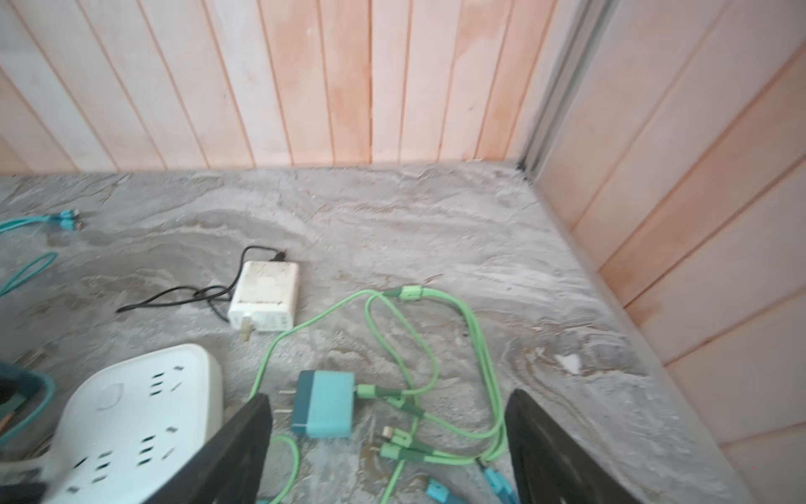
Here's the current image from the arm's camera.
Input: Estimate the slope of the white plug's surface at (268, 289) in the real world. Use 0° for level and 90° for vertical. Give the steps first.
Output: Normal (right, down, forward): (0.19, -0.69, -0.70)
Up: (0.07, -0.66, -0.75)
Result: 8°
